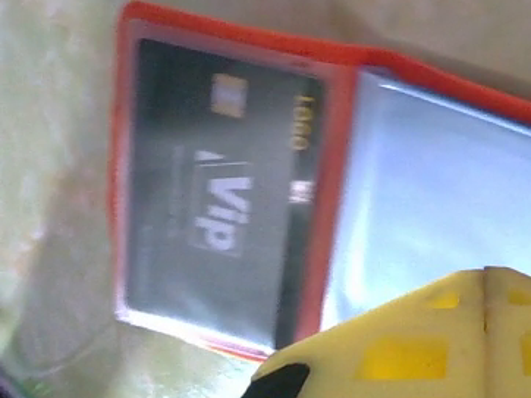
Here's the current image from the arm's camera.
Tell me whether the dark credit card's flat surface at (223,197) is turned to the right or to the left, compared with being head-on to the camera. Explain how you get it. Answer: Normal (right, down, forward): (-0.47, 0.42, -0.77)
Result: to the left
